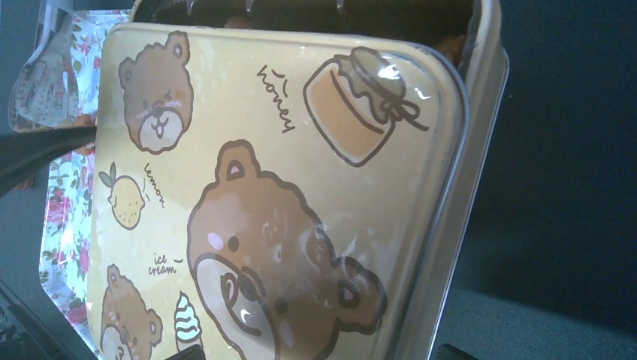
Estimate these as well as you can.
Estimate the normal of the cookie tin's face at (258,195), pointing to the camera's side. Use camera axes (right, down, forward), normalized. (-0.54, 0.03, -0.84)
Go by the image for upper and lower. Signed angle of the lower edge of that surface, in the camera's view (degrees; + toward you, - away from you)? -6
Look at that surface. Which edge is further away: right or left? The left edge.
